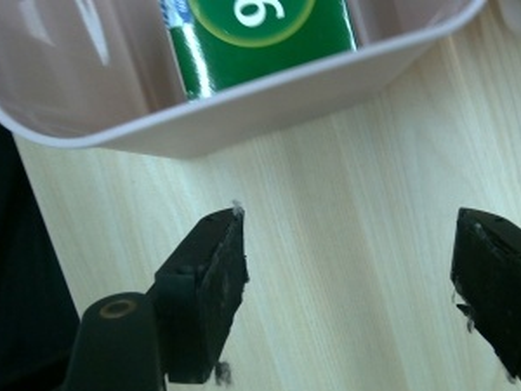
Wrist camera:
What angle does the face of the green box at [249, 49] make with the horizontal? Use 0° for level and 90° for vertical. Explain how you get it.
Normal (right, down, forward): x=-0.15, y=0.14, z=-0.98
Up: x=-0.08, y=0.04, z=-1.00
Result: 7 degrees.

